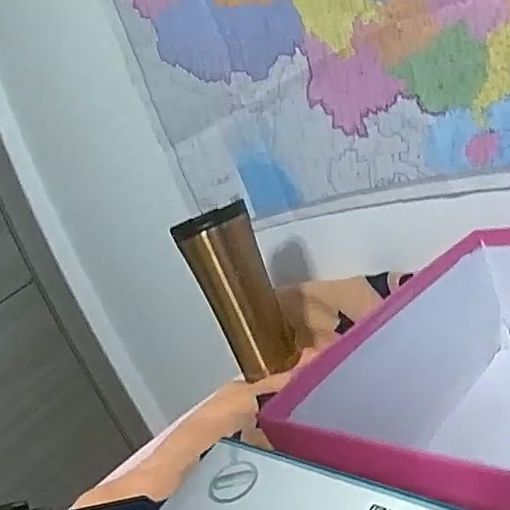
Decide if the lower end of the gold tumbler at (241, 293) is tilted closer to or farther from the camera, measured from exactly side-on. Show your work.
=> Ends: lower (278, 374); upper (205, 211)
Axis, upper to lower (right, down, forward): (0.38, 0.90, 0.20)
Result: farther
